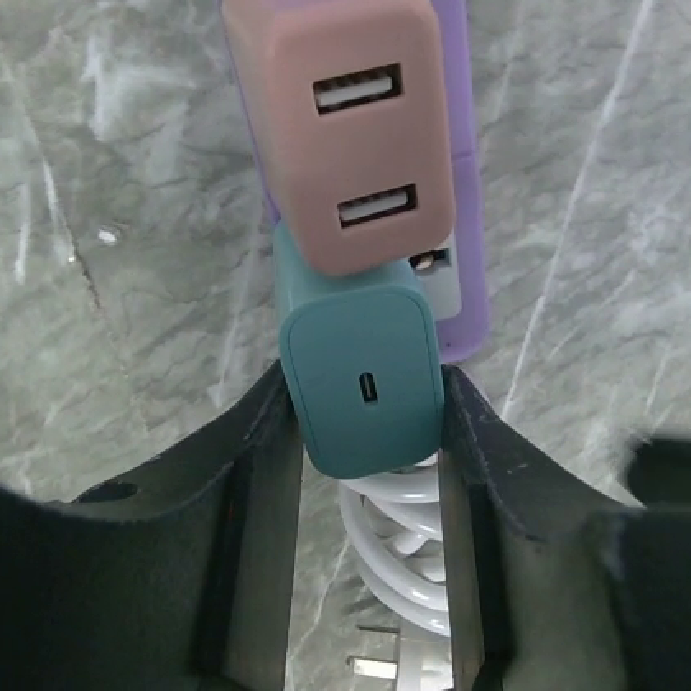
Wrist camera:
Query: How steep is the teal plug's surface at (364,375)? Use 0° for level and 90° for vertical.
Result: 12°
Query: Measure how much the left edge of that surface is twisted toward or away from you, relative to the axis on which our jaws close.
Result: toward by 13°
